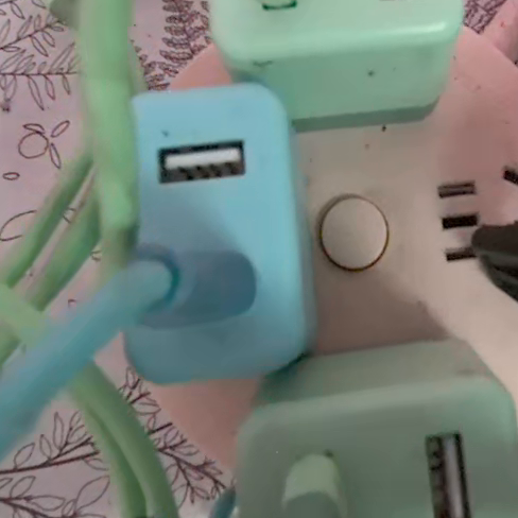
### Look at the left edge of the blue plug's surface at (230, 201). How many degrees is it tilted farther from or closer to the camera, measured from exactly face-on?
2 degrees farther.

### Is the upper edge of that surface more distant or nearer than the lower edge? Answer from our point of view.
More distant.

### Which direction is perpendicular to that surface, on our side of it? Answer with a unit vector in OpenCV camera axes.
x=0.00, y=-0.08, z=-1.00

